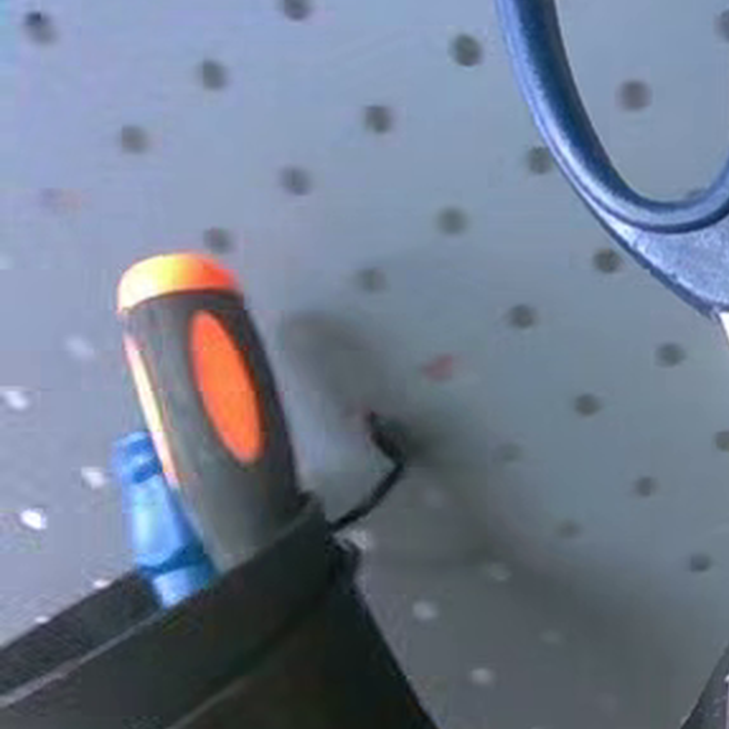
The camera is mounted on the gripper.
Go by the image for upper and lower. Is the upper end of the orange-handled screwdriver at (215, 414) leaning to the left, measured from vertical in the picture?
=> yes
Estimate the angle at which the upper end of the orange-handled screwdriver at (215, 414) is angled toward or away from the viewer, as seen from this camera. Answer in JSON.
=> {"direction": "away", "degrees": 6}
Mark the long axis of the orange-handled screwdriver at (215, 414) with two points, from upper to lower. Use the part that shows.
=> (169, 256) and (259, 562)
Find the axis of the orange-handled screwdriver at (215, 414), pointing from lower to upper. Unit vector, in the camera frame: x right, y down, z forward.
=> x=-0.22, y=-0.97, z=0.13
